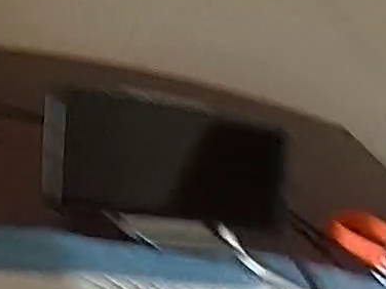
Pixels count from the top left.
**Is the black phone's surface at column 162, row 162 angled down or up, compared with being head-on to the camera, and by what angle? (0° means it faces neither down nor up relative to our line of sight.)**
down by 4°

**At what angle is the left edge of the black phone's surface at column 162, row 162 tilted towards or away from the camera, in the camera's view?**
towards the camera by 29°

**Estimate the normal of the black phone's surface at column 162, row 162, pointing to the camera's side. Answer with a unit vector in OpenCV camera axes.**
(0.52, 0.04, -0.85)

